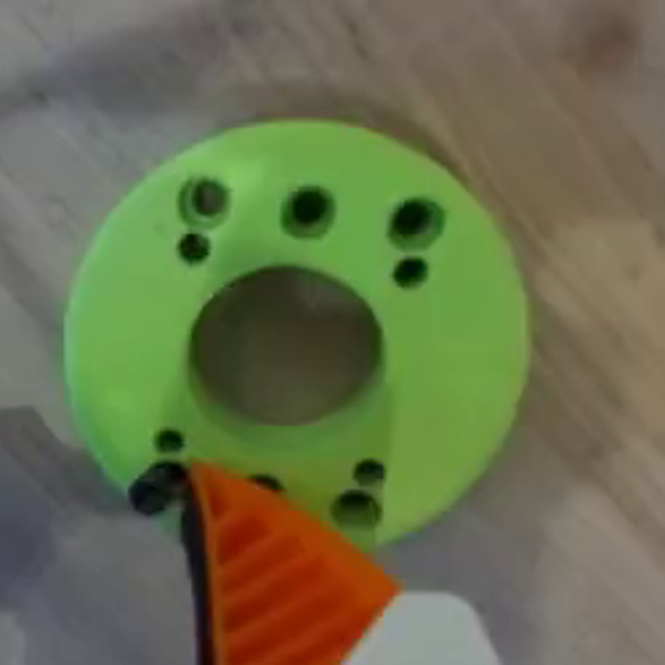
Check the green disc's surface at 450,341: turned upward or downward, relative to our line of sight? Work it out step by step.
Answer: Normal (right, down, forward): (0.04, 0.19, -0.98)
Result: Down
